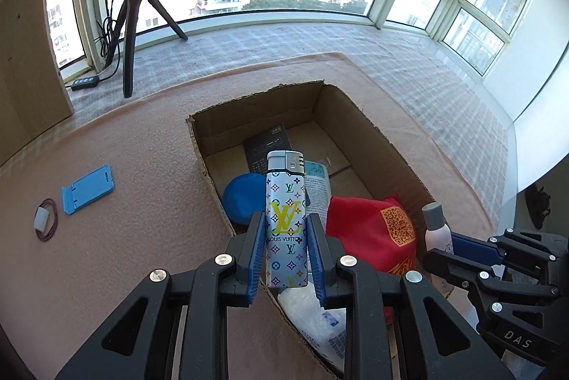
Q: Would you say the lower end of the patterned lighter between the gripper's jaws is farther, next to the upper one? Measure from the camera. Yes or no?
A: no
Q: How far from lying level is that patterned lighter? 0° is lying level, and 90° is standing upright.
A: 10 degrees
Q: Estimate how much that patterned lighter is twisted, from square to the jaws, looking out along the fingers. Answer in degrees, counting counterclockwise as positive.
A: 1
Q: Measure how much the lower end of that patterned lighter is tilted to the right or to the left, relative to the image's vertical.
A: 0 degrees
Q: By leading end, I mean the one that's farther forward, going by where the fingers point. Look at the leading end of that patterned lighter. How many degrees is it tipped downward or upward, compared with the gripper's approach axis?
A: 51 degrees up
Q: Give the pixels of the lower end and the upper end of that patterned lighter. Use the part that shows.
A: (286, 287) and (285, 150)
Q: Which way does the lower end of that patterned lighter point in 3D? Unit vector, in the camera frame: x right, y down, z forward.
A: [0.00, 0.96, -0.28]
